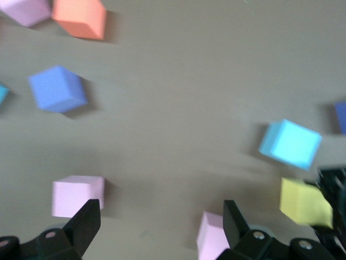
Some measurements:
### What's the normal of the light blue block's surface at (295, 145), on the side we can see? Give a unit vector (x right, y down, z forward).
[-0.08, -0.08, -0.99]

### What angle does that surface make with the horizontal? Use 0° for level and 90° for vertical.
3°

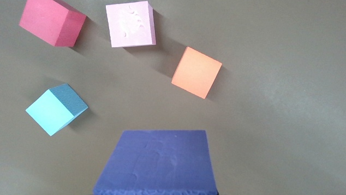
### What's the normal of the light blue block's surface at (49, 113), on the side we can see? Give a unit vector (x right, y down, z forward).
[-0.02, 0.23, -0.97]

